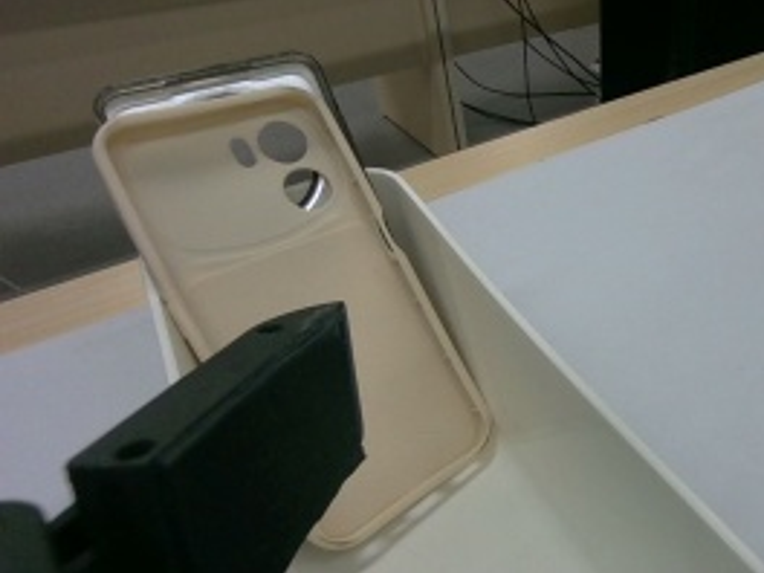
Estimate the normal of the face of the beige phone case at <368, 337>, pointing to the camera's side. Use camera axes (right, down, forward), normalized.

[0.12, -0.21, -0.97]

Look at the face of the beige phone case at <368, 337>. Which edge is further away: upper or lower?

Upper.

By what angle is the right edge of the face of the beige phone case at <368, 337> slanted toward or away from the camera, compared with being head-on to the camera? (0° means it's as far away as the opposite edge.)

Away by 6 degrees.

